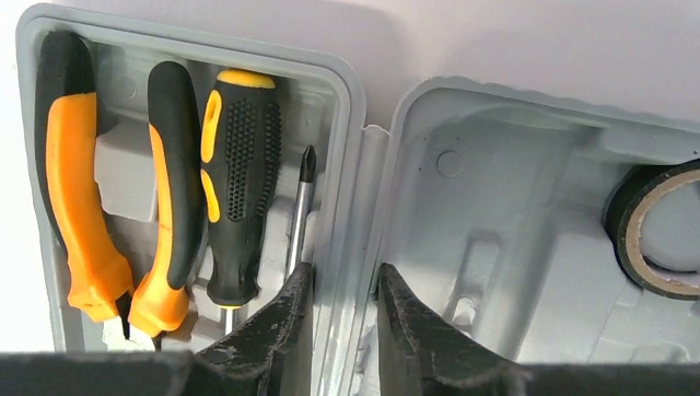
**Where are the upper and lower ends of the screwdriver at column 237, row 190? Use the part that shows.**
column 241, row 70 and column 234, row 307

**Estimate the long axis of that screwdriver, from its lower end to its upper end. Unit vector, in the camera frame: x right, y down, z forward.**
x=0.14, y=-0.92, z=-0.37

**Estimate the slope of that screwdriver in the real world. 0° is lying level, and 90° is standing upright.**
3°

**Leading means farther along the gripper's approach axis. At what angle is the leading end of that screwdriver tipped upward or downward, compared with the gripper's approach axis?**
up by 64°

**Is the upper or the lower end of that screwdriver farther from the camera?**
lower

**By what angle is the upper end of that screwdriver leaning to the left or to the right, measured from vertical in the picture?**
right by 2°

